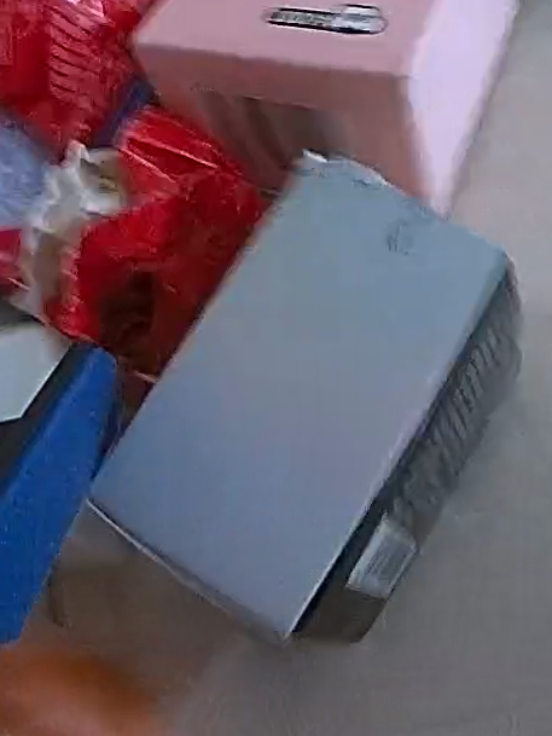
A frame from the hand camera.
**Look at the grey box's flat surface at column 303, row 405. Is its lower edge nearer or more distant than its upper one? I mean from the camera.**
nearer

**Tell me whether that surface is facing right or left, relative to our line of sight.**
left

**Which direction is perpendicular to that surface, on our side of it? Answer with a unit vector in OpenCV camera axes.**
x=-0.30, y=-0.34, z=-0.89

